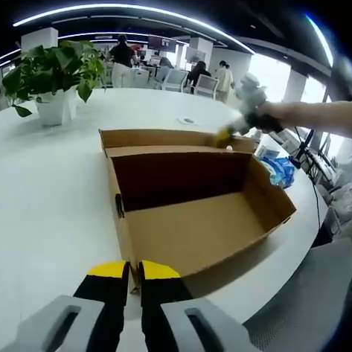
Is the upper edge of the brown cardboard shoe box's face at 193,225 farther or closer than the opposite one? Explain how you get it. Normal (right, down, forward): (0.26, -0.73, -0.63)
Result: farther
